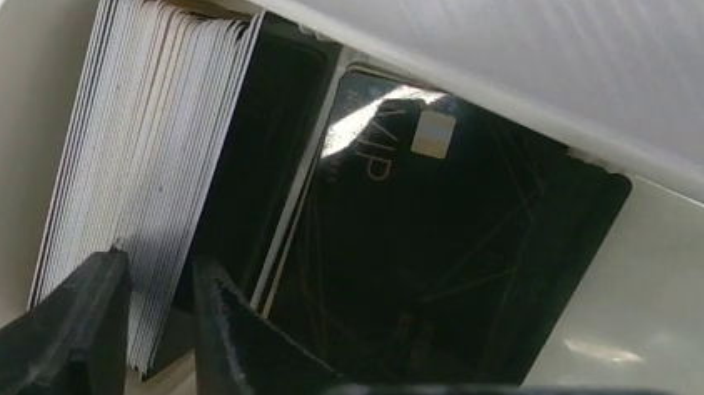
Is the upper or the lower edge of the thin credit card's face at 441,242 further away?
Lower

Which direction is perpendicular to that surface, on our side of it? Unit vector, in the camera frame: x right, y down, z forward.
x=-0.13, y=0.13, z=-0.98

